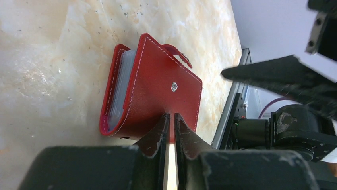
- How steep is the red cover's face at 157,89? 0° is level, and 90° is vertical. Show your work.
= Normal (right, down, forward): [0.79, 0.03, -0.62]
Up: [0.80, -0.06, -0.60]
Result: 5 degrees.
